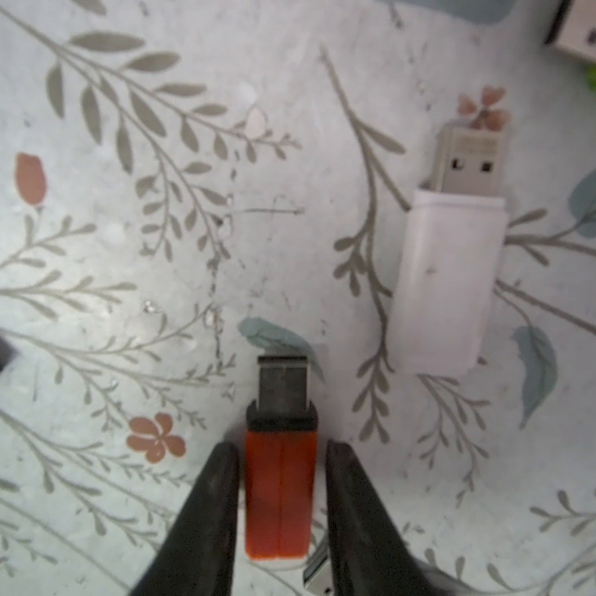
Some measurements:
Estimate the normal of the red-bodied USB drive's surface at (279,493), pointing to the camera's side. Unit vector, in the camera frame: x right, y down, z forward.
x=0.10, y=0.36, z=-0.93

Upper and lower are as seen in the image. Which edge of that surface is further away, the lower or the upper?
Lower.

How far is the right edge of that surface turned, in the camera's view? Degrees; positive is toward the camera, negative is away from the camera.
-5

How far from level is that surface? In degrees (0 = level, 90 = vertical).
2 deg.

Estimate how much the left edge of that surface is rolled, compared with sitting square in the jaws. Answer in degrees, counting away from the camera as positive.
-4

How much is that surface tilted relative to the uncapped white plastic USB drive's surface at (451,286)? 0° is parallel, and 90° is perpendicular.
1 deg.

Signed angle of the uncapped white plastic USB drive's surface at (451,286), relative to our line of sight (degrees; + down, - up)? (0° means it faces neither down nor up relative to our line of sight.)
22

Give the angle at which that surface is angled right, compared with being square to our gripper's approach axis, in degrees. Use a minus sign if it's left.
5

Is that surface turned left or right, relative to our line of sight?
Right.

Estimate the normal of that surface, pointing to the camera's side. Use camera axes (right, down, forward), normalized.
x=0.11, y=0.36, z=-0.92

